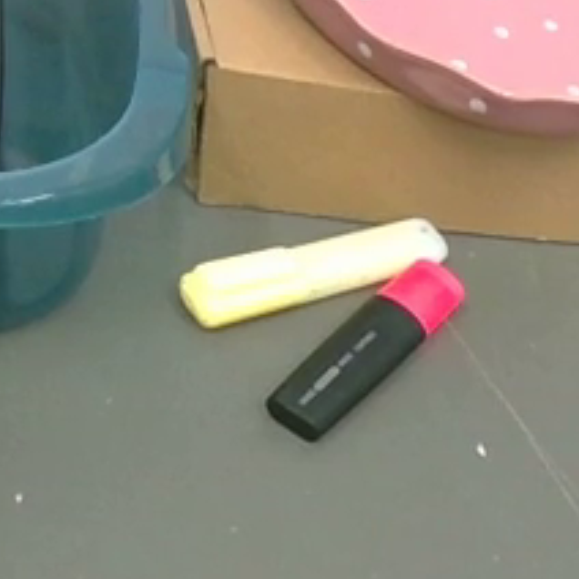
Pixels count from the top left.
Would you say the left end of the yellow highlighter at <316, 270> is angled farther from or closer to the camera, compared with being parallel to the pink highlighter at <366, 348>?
farther from the camera
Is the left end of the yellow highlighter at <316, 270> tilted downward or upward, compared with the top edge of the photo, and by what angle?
13 degrees downward
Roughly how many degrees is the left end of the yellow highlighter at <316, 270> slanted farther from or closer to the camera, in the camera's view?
30 degrees closer to the camera
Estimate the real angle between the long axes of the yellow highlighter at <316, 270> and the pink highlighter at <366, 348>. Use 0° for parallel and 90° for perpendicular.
21 degrees
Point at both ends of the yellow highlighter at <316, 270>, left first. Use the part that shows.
<183, 302> and <445, 239>
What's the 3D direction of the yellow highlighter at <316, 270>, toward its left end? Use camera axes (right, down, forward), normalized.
x=-0.85, y=0.24, z=-0.48
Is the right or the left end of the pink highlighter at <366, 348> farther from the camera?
the right end
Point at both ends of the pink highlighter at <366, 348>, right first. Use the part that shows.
<451, 271> and <282, 425>
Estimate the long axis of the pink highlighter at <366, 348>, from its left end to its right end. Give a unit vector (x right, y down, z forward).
x=0.62, y=-0.51, z=0.59
